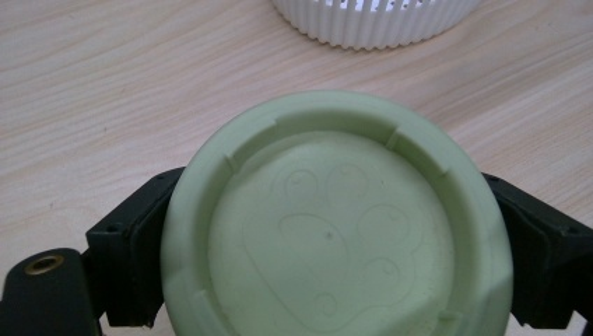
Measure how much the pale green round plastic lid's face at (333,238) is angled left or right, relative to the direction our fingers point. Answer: Left by 1°
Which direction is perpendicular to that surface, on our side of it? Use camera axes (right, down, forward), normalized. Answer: [-0.02, -0.32, -0.95]
